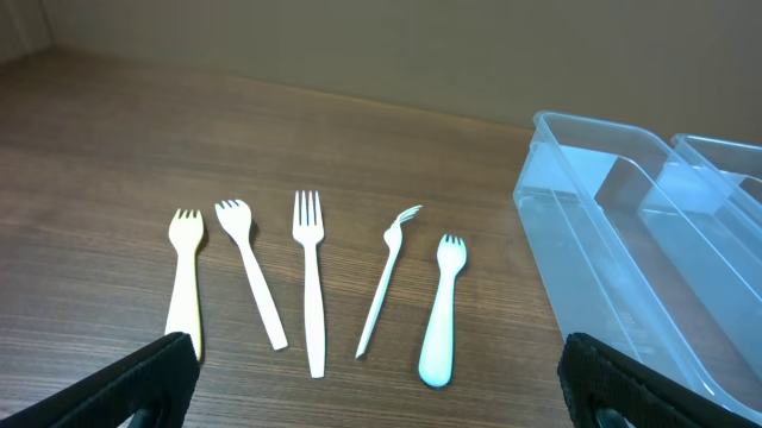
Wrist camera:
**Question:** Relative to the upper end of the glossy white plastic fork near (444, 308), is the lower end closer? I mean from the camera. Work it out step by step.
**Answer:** Ends: lower (432, 386); upper (454, 235)
Axis, upper to lower (right, down, forward): [-0.24, 0.57, -0.78]
Result: Yes.

